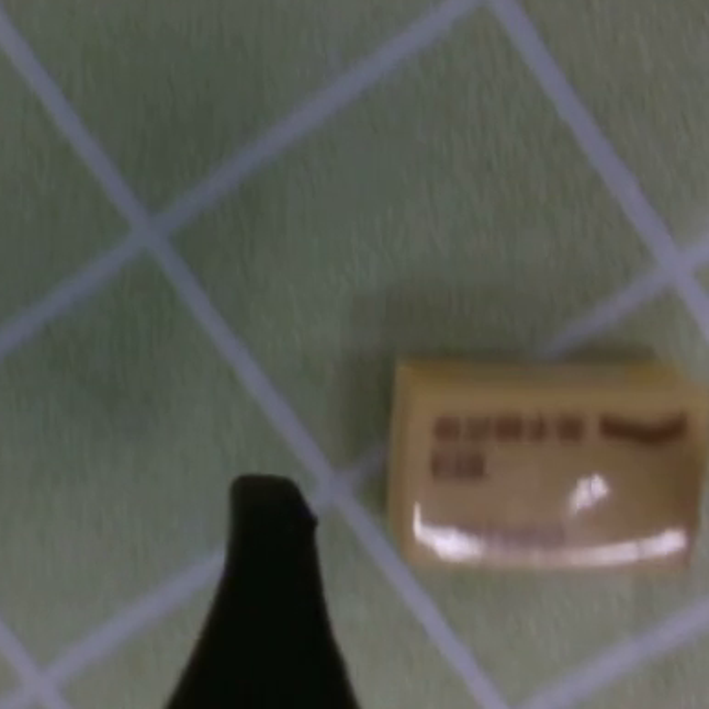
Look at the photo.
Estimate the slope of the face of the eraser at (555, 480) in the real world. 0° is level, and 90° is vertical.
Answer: 2 degrees.
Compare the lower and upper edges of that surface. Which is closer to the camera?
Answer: Upper.
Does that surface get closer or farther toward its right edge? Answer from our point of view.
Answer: Farther.
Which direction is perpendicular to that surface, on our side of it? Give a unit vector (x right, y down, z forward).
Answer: x=0.08, y=0.26, z=-0.96
